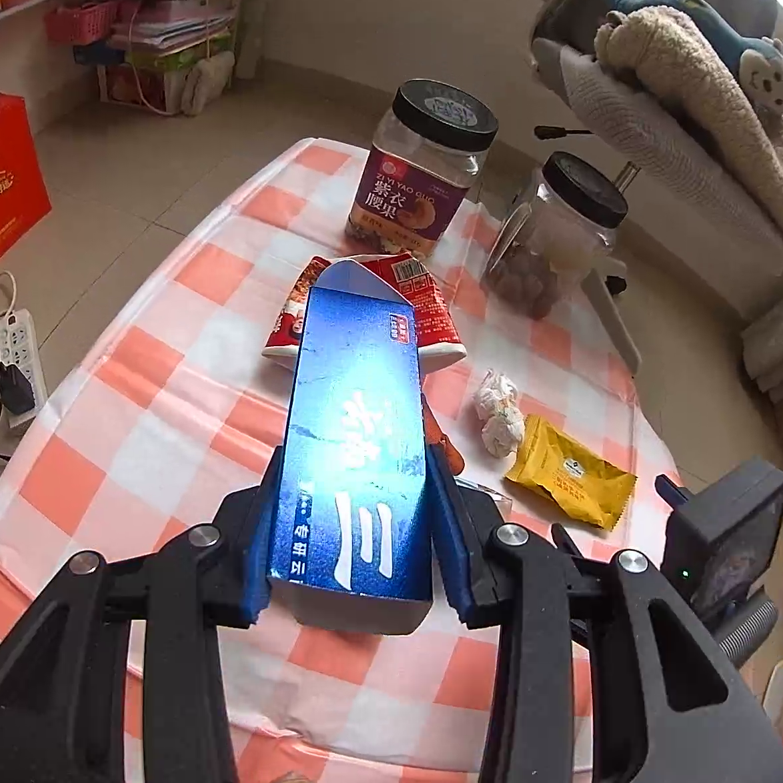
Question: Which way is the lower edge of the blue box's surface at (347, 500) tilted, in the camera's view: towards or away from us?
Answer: towards

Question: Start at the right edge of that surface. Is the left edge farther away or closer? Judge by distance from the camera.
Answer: closer

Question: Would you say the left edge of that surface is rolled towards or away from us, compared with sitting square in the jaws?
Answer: towards

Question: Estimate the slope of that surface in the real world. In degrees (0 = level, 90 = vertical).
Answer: 11°

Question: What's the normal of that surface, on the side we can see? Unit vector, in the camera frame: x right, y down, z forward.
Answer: [0.24, -0.59, -0.77]

